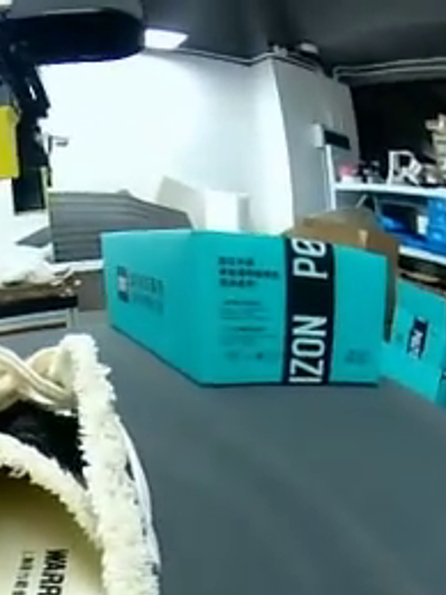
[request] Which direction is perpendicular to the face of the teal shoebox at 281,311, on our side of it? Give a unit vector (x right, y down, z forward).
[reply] (0.44, 0.13, -0.89)
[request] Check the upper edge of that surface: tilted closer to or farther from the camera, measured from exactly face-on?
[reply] Closer.
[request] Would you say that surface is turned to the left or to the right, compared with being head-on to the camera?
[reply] Right.
